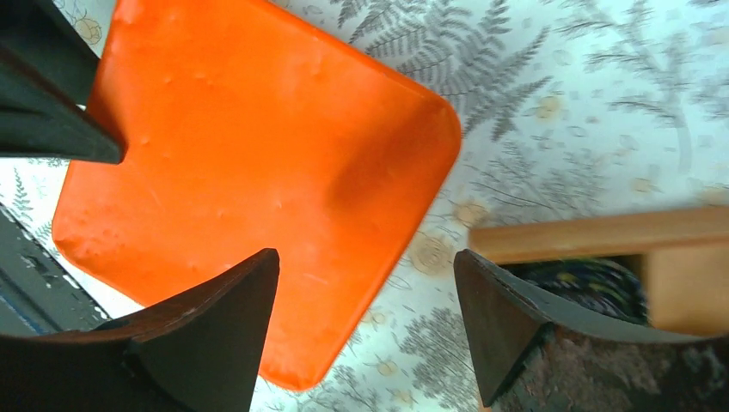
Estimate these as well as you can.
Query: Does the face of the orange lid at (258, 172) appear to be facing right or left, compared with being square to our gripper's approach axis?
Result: left
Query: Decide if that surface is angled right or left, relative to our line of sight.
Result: left
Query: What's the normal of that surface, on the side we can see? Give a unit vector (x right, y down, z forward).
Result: (-0.14, 0.19, -0.97)
